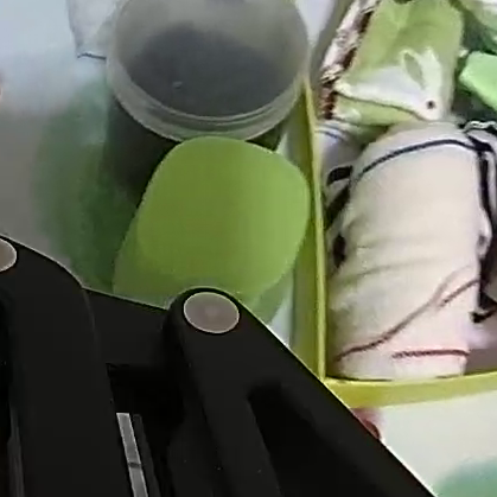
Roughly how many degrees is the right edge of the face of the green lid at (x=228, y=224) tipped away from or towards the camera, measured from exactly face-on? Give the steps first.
Normal (right, down, forward): (0.14, -0.41, -0.90)
Result: Away by 7 degrees
